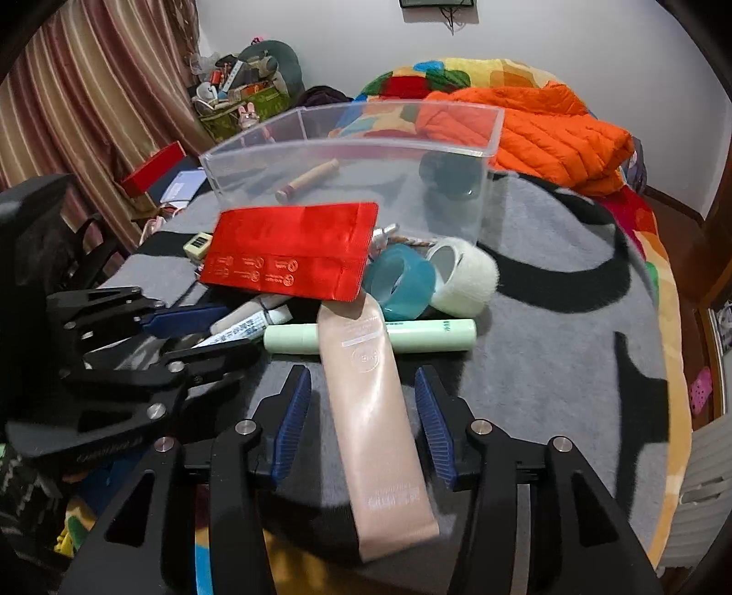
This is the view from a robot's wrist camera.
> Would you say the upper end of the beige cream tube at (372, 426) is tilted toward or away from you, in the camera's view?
Away from me.
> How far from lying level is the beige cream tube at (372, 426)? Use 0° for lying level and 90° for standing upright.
4°.
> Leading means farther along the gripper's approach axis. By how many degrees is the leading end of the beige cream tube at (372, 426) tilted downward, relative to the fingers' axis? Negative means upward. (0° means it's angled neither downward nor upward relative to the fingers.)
-38
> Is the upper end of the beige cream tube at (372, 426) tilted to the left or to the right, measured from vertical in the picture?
To the left.
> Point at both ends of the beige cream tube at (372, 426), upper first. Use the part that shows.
(344, 295) and (401, 554)
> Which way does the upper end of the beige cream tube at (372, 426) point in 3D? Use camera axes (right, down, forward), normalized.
x=-0.20, y=-0.77, z=0.61
